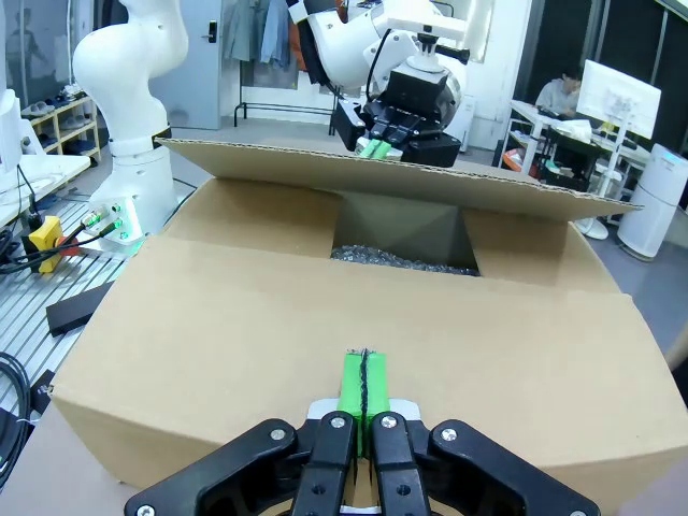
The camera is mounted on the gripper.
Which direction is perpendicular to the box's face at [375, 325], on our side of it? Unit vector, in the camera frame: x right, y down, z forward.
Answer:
[0.09, -0.82, -0.56]
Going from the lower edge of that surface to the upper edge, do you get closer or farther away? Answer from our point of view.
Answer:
farther away
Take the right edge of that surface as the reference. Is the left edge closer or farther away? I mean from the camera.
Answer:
closer
